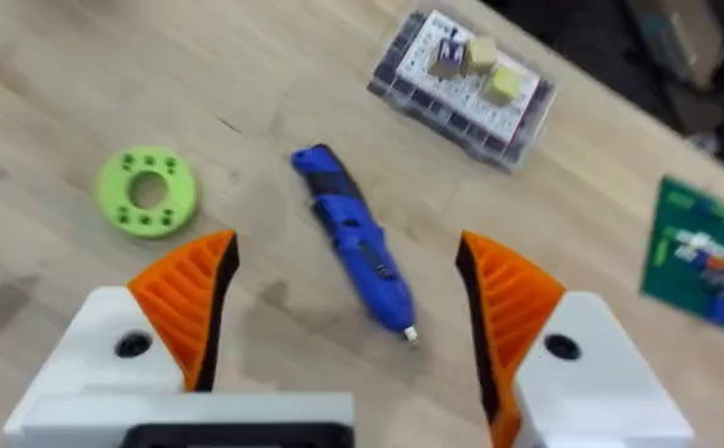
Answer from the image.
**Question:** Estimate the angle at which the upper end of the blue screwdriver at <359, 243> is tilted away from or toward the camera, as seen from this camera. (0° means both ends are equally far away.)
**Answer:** 2 deg away

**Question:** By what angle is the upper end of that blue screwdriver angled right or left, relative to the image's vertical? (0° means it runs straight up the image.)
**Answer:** 27 deg left

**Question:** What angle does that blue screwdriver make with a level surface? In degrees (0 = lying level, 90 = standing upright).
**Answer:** 3 deg

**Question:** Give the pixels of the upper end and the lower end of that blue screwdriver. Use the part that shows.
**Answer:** <309, 145> and <410, 345>

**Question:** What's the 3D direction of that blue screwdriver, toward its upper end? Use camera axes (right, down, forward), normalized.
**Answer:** [-0.45, -0.89, 0.07]

